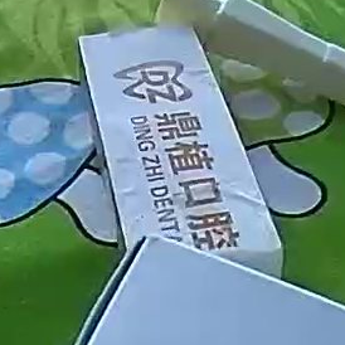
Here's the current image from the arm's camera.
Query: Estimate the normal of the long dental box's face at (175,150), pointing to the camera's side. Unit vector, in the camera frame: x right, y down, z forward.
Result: x=0.02, y=-0.70, z=-0.72
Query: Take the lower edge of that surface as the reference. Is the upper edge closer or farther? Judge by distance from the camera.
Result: Farther.
